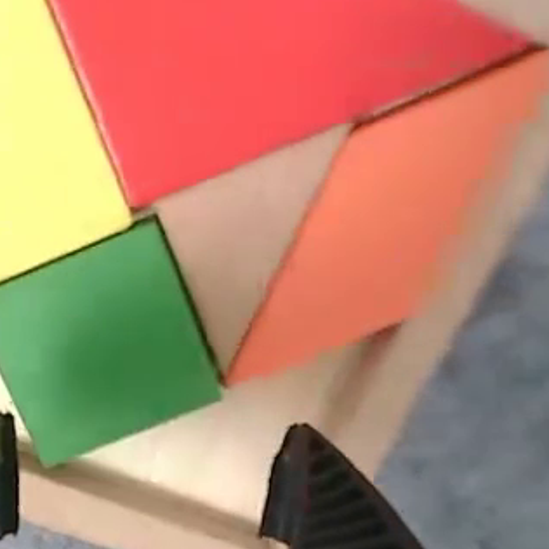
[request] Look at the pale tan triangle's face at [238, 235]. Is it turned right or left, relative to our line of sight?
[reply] Right.
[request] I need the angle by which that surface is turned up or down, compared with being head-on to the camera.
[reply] 11 degrees down.
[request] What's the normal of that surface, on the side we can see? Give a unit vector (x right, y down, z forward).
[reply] x=0.23, y=0.24, z=-0.94
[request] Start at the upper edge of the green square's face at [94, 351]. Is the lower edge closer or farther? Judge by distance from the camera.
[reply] Farther.
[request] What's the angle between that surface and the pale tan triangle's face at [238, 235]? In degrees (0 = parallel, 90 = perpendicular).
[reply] 1 degree.
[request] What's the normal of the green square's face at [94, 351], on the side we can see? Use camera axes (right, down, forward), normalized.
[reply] x=0.24, y=0.24, z=-0.94
